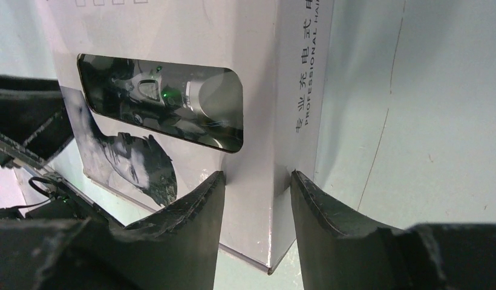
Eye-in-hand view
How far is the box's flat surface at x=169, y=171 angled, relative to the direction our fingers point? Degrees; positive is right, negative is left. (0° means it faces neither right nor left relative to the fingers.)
-36
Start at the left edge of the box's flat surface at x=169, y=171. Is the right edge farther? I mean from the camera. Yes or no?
No.
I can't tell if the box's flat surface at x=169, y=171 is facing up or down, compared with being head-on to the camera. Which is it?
Down.
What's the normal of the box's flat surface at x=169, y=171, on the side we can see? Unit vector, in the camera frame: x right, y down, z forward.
[-0.57, 0.34, -0.75]
